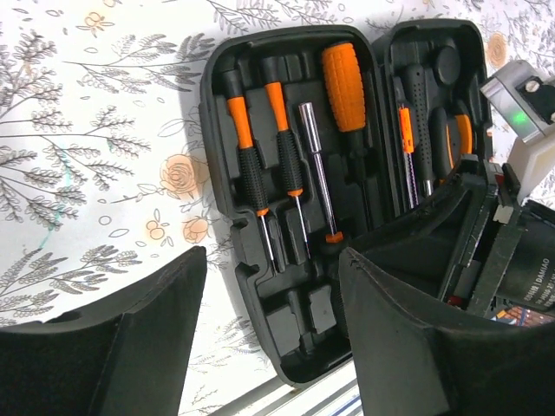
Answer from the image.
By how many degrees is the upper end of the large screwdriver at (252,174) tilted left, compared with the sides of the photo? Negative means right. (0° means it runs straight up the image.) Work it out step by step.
Ends: upper (229,70); lower (274,270)
Result: 13
